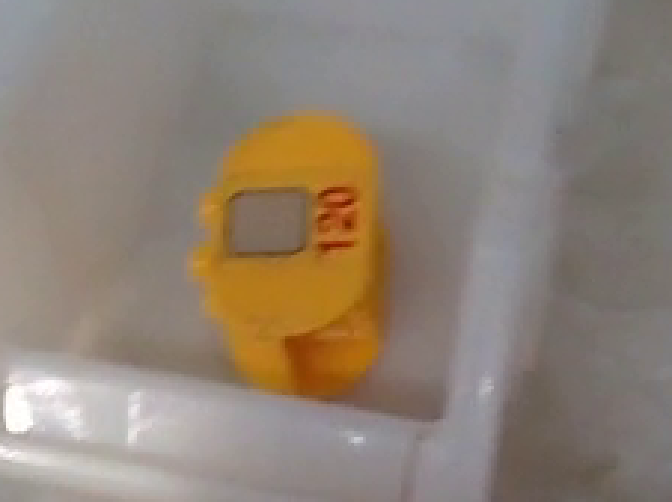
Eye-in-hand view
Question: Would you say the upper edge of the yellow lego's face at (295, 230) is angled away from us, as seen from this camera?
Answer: Yes.

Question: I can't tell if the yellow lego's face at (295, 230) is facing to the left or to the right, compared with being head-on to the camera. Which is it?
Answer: Left.

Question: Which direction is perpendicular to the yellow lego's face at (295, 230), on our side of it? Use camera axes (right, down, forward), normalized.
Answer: x=-0.11, y=-0.57, z=-0.81

